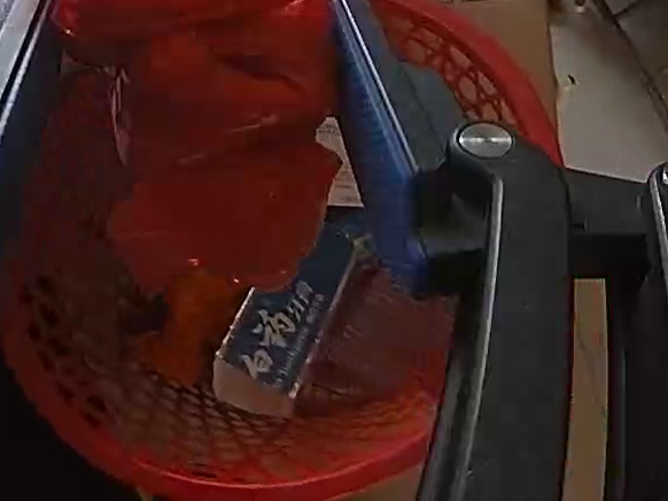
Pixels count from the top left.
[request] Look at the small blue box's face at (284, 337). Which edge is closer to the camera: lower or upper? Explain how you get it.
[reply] Normal (right, down, forward): x=0.48, y=-0.32, z=-0.82
Result: The lower edge
